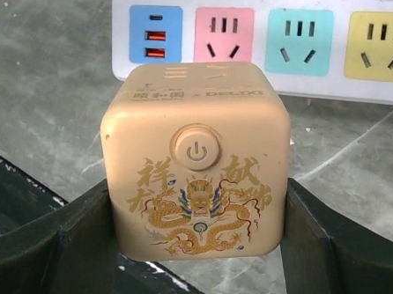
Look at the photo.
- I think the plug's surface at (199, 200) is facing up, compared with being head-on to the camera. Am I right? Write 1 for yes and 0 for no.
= 0
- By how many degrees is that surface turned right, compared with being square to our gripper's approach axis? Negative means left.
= 5
